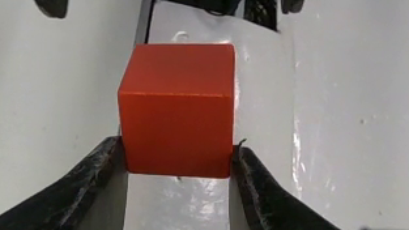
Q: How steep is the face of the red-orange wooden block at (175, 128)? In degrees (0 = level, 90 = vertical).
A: 60°
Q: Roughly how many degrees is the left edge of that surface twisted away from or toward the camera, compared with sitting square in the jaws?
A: away from the camera by 4°
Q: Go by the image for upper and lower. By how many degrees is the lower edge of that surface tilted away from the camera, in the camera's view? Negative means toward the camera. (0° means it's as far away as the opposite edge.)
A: 38
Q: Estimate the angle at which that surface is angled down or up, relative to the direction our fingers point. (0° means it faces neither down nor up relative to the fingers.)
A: up by 16°
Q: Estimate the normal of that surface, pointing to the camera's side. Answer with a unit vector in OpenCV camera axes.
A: x=-0.06, y=0.59, z=-0.80
